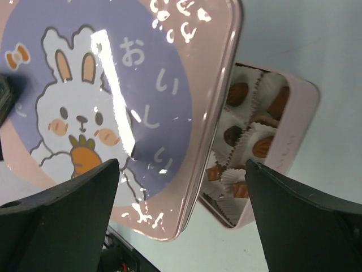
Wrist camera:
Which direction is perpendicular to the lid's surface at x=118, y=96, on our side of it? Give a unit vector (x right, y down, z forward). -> (-0.38, 0.26, -0.89)
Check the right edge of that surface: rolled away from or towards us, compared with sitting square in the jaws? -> towards us
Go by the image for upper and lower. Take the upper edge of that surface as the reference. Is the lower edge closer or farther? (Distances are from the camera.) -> farther
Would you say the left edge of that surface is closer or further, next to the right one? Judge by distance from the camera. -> further
